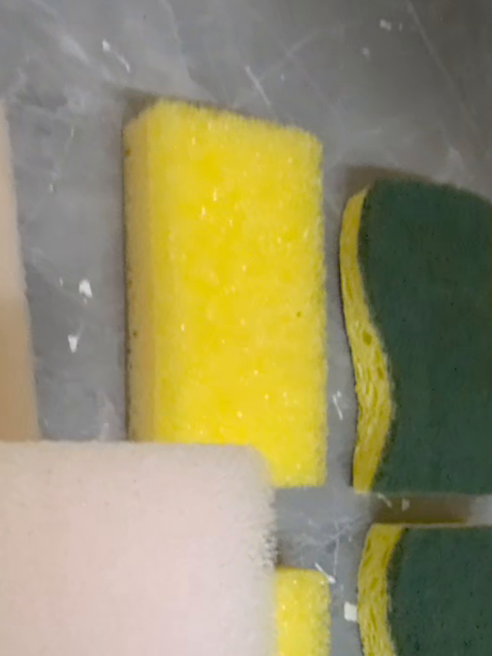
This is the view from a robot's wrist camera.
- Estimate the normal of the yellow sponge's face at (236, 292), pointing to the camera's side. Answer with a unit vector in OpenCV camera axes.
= x=0.68, y=-0.16, z=-0.72
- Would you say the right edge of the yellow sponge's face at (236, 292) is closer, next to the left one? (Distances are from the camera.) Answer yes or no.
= No
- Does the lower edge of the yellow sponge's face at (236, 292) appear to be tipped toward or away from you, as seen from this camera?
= Toward me
